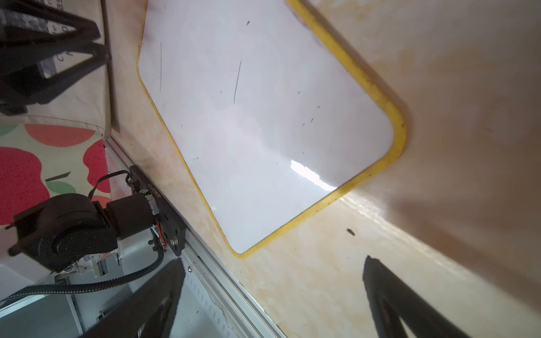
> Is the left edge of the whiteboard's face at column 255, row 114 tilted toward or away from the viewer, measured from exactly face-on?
away
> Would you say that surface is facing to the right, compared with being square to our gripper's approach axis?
no
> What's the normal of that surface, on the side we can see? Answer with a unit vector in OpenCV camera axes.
[-0.60, 0.23, -0.77]
